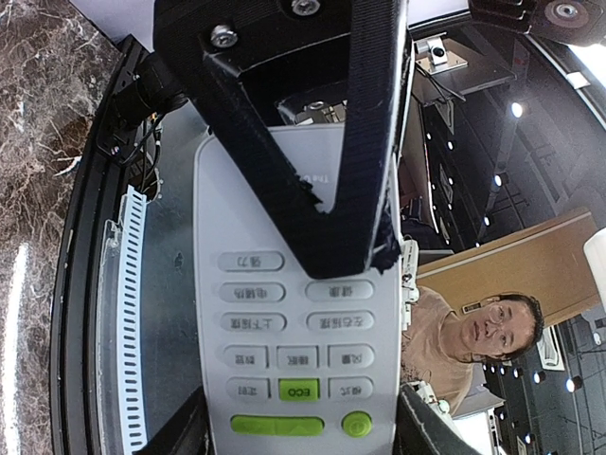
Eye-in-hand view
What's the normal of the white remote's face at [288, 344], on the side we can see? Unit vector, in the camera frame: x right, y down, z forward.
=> [0.02, -0.04, -1.00]
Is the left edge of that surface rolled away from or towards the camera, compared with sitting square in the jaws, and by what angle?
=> 1 deg towards the camera
